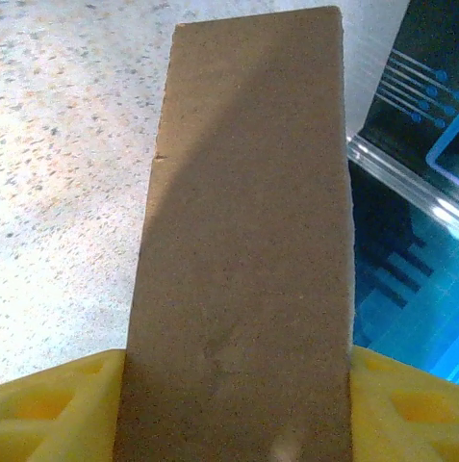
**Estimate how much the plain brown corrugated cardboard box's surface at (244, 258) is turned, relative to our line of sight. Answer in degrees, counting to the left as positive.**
8

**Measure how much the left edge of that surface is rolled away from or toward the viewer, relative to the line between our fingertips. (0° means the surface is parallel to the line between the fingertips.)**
9 deg away.

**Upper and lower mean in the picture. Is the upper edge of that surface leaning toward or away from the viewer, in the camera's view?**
Away.

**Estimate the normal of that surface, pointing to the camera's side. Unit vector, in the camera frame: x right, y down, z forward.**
x=-0.17, y=-0.34, z=-0.93

